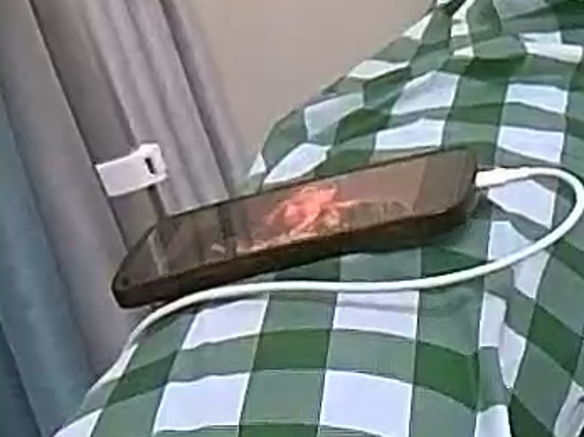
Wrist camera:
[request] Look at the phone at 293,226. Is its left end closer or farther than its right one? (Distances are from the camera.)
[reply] Farther
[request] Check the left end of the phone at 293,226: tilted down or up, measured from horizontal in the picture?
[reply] Down
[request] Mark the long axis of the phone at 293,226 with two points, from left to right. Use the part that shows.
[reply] 111,281 and 479,180
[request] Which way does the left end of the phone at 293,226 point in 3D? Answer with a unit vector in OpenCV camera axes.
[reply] x=-0.96, y=0.24, z=0.17
